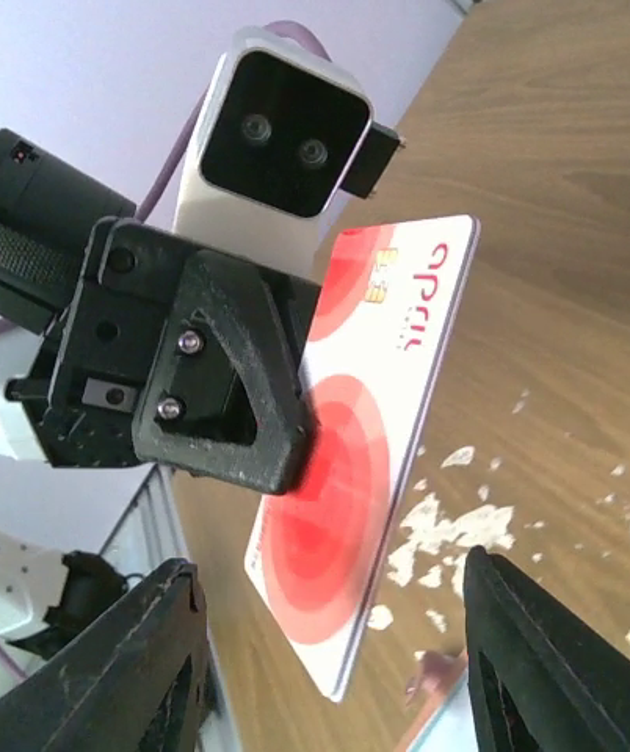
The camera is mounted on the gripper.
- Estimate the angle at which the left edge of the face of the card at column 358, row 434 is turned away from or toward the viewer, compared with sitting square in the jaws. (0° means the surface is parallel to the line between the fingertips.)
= away from the viewer by 59°
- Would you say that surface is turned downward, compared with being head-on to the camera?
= no
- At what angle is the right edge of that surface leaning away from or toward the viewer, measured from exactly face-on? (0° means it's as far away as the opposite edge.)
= toward the viewer by 59°
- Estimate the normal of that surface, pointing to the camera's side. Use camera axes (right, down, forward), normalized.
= [-0.87, -0.22, -0.43]
